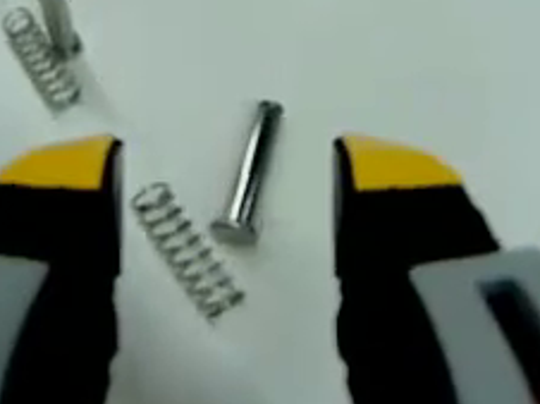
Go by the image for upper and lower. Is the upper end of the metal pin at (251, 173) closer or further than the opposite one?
further
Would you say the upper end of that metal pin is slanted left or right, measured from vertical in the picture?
right
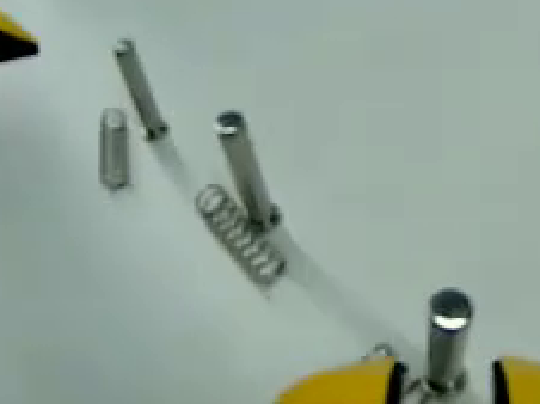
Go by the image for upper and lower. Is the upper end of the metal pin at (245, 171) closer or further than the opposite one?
closer
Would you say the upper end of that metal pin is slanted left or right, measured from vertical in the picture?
left
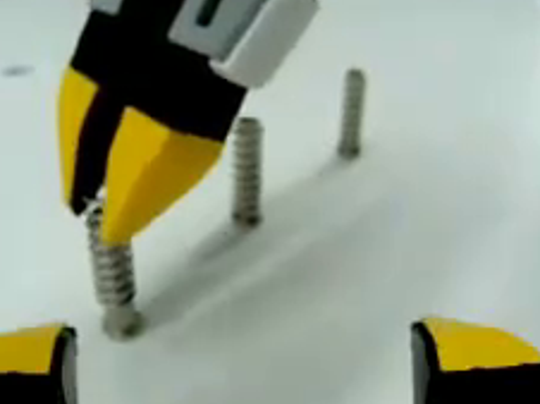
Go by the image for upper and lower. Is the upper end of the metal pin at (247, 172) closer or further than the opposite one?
closer
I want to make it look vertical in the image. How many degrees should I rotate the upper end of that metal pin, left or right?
turn it left by 1 deg
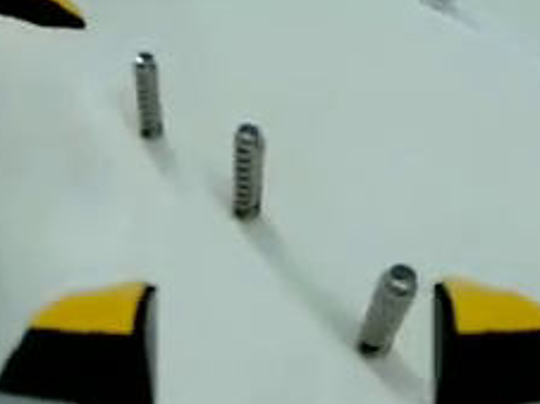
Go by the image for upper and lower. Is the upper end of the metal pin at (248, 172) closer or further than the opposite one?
closer
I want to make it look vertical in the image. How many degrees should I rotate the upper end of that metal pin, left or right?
turn it left by 3 deg
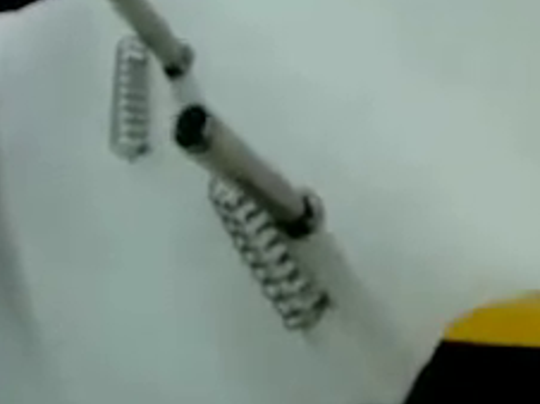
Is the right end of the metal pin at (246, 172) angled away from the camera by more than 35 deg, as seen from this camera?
yes
